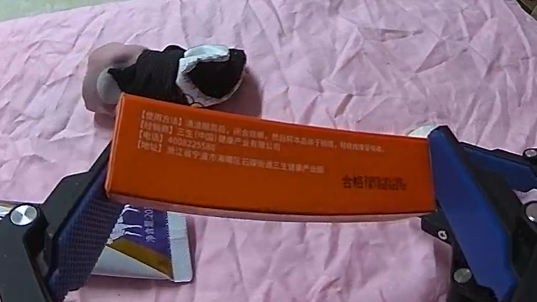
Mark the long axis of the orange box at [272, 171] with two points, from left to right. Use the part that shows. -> [110, 144] and [436, 181]
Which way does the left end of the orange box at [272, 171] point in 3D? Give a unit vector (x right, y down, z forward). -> [-0.95, -0.13, -0.27]
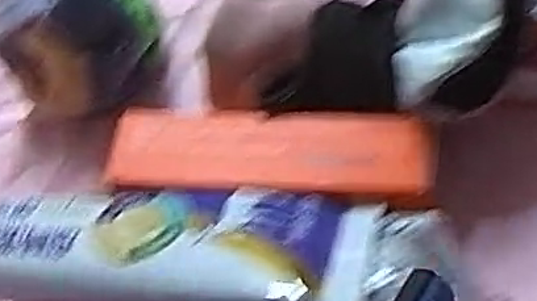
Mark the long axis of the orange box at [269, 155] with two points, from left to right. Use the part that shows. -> [106, 148] and [434, 160]
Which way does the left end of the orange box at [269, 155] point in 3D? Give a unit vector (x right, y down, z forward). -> [-0.97, -0.03, 0.25]
